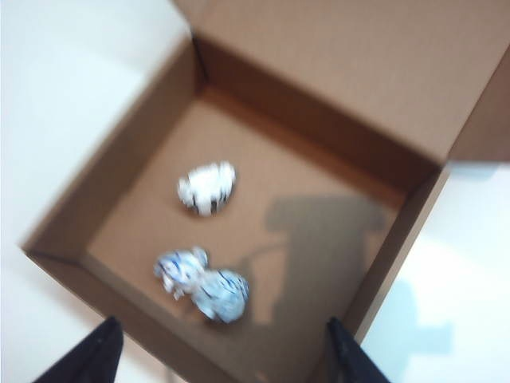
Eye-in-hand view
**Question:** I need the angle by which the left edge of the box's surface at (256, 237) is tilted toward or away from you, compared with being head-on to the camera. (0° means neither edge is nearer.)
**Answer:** 4 degrees away from me

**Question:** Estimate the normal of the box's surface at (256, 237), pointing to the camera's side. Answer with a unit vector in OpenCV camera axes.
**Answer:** (-0.07, -0.26, -0.96)

